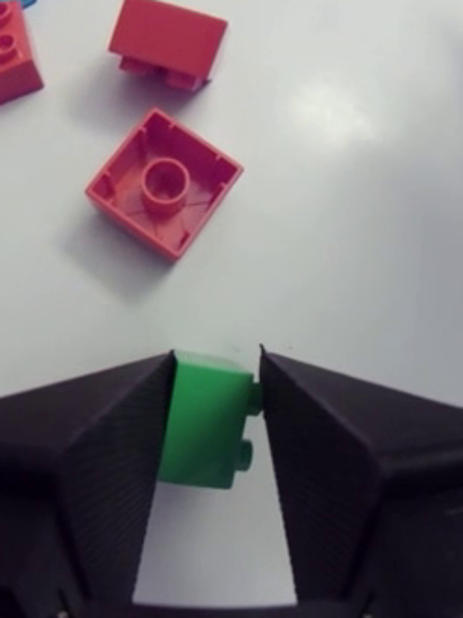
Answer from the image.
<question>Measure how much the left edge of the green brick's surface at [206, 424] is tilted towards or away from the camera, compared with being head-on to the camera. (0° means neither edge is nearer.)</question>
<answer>4 deg towards</answer>
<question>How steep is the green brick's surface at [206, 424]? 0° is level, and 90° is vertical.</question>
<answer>6 deg</answer>
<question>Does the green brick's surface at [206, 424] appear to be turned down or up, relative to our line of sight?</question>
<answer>down</answer>
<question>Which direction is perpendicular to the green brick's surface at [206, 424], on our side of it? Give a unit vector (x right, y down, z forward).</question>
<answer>(0.12, 0.09, -0.99)</answer>
